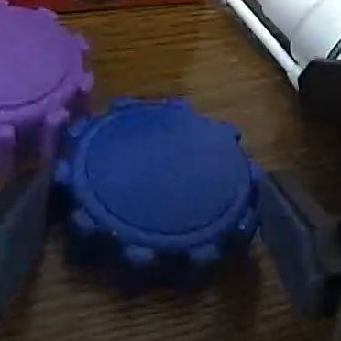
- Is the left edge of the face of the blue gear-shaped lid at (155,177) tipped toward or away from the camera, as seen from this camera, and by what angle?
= 5° toward
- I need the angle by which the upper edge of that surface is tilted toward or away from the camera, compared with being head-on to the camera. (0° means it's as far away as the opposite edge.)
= 36° away
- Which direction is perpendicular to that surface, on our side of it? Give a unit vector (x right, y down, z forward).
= x=0.08, y=-0.60, z=-0.80
